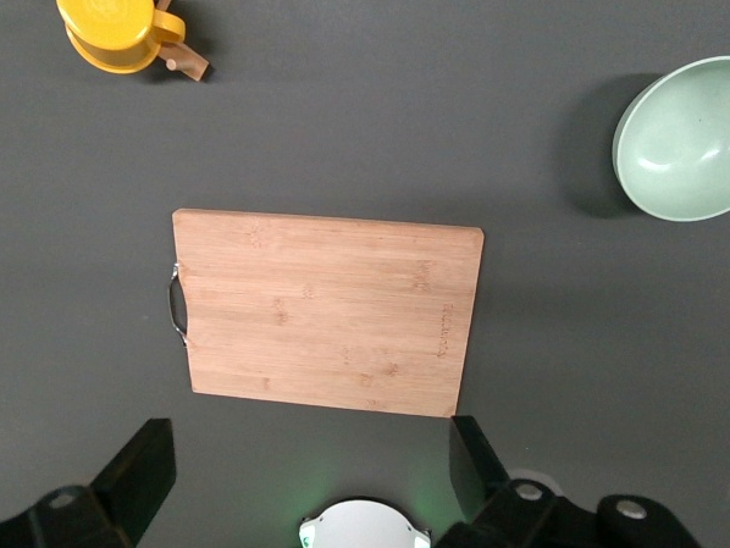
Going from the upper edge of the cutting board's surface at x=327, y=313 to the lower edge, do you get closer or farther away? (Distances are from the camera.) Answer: Farther away
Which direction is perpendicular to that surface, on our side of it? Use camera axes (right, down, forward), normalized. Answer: [-0.07, 0.39, -0.92]
